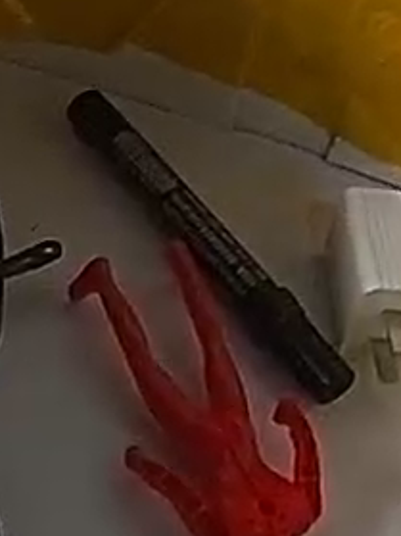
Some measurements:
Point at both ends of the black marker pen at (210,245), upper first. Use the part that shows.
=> (76,95) and (342,397)
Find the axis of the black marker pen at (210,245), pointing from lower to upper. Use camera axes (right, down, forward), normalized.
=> (-0.58, -0.68, 0.45)
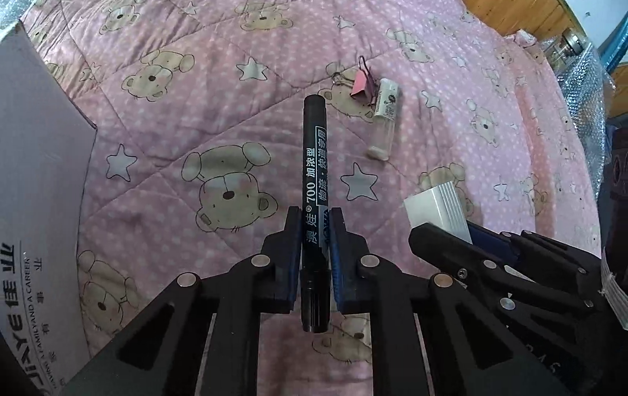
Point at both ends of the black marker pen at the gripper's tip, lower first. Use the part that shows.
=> (315,332) and (316,94)
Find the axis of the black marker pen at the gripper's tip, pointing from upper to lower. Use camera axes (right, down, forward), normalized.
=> (0.00, 0.97, -0.24)
